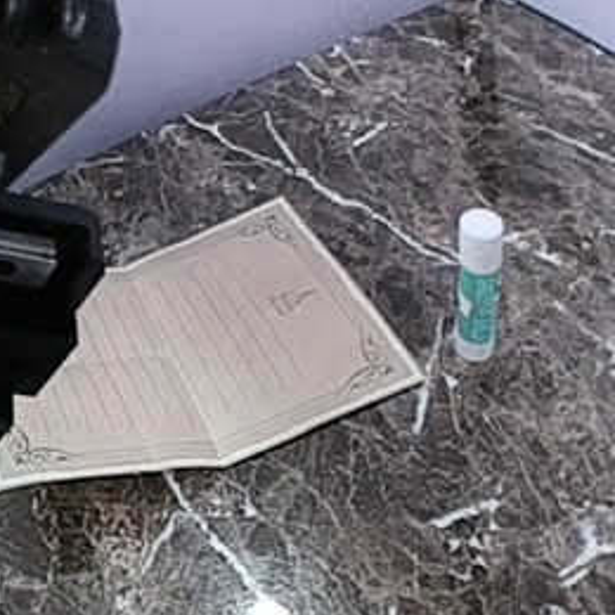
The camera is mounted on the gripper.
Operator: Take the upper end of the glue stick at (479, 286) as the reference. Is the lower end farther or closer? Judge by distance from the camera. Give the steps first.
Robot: Ends: lower (473, 361); upper (482, 210)
Axis, upper to lower (right, down, forward): x=0.08, y=0.72, z=0.69
Result: Farther.
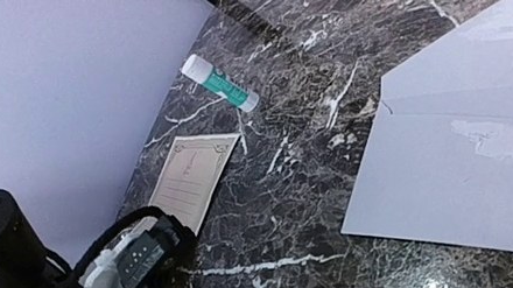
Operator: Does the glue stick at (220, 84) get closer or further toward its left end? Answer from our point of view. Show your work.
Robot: Ends: left (186, 61); right (254, 107)
Axis, right to left (right, down, forward): x=-0.73, y=-0.48, z=-0.48
Result: Closer.
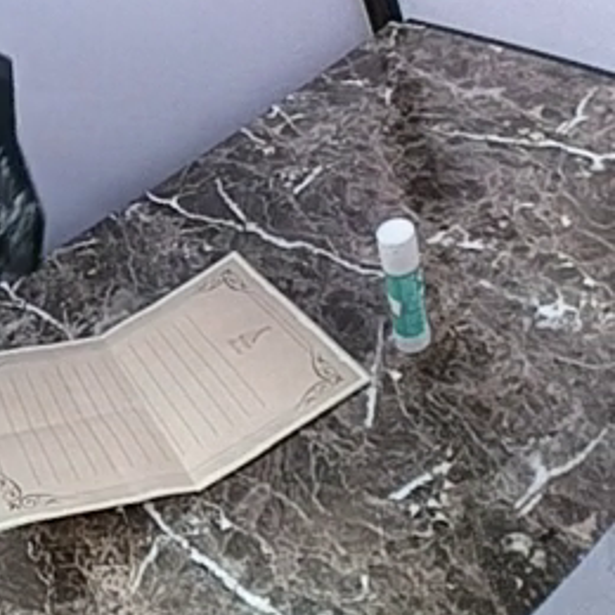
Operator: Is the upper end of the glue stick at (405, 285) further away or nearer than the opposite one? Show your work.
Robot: Ends: upper (394, 218); lower (413, 352)
Axis, lower to upper (right, down, forward): x=-0.19, y=-0.74, z=-0.64
Result: Nearer.
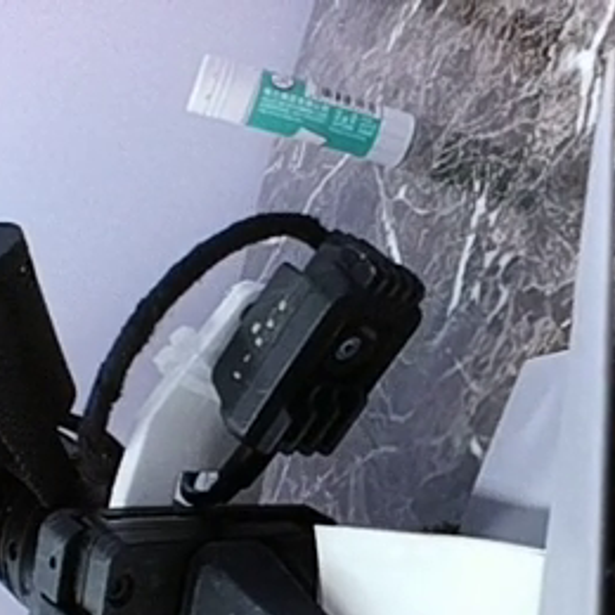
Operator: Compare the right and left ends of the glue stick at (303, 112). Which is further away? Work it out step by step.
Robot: Ends: right (409, 146); left (195, 82)
Axis, left to right (right, down, forward): x=0.94, y=0.23, z=0.25
Result: Right.
